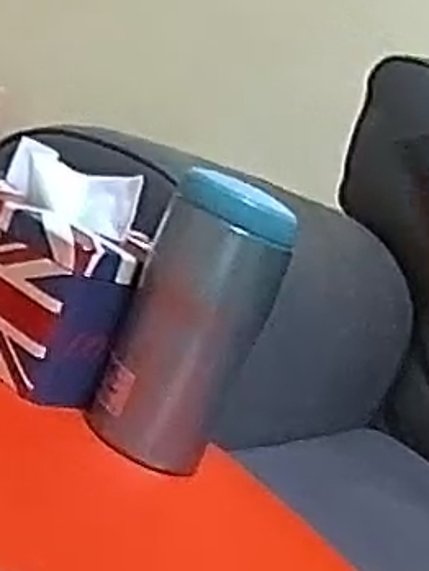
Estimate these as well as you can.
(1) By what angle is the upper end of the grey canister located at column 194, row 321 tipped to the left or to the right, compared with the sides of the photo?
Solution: right by 23 degrees
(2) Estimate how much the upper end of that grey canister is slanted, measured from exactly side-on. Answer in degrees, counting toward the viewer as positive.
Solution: 11
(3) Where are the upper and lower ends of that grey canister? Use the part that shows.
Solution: column 249, row 183 and column 134, row 459
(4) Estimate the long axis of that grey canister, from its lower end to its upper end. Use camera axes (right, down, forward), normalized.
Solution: [0.41, -0.90, -0.15]
